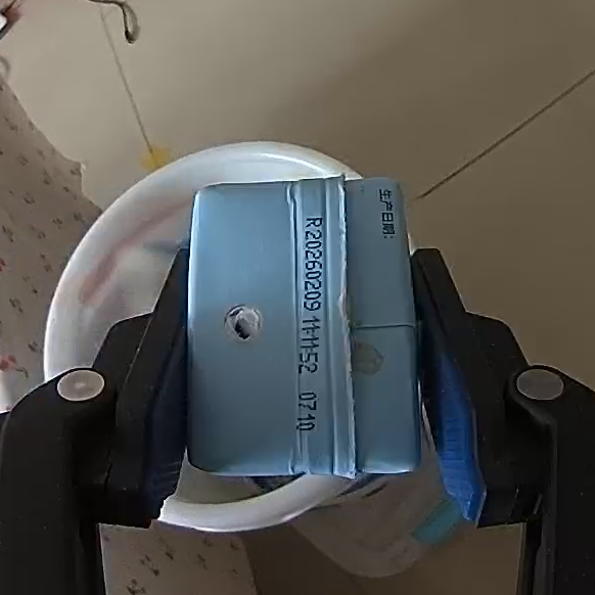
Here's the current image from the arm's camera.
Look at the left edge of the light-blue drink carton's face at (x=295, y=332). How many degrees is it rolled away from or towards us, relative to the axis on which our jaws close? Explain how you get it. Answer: Normal (right, down, forward): [-0.11, -0.26, -0.96]
Line between the fingertips: [1.00, 0.01, -0.02]
Result: 5 degrees away from us.
